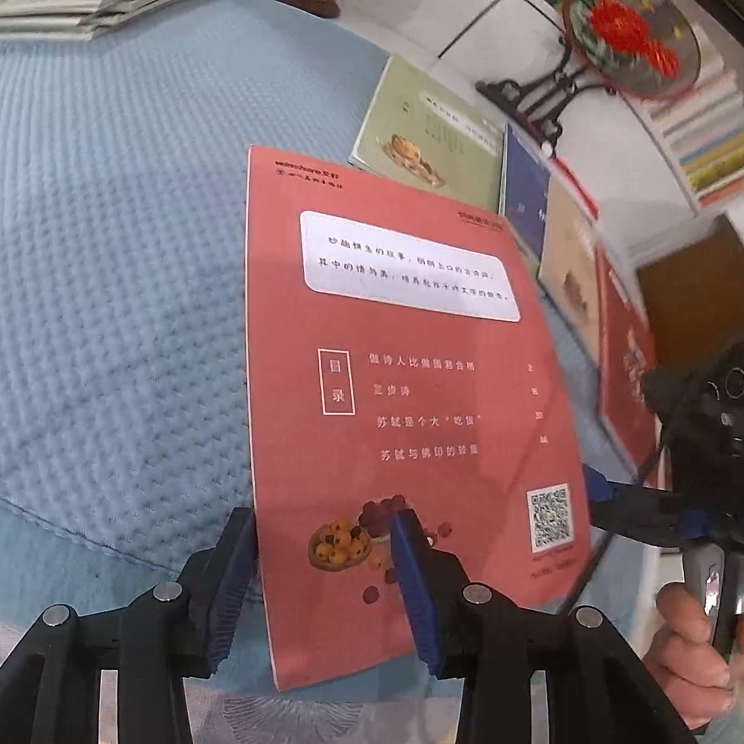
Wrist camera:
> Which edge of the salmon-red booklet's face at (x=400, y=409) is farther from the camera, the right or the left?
right
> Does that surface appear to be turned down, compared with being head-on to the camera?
no
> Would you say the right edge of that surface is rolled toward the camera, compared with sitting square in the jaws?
no
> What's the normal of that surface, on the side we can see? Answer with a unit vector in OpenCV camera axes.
(0.47, -0.31, -0.83)
